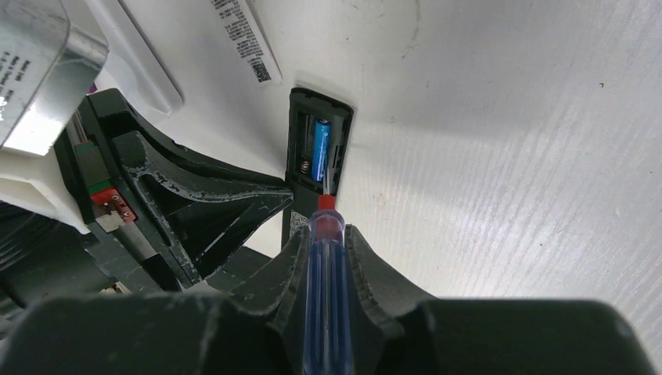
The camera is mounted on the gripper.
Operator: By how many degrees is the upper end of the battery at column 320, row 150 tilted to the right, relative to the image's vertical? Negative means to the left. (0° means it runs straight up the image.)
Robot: 5
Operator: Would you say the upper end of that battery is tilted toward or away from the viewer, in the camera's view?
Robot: toward
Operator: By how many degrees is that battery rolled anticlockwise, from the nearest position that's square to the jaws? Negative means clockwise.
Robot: -6
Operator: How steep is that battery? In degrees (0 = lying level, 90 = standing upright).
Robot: 2°
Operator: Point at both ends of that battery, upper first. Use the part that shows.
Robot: column 323, row 119 and column 317, row 181
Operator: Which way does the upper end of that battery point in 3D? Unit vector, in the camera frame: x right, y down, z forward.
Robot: [0.10, -0.75, -0.66]
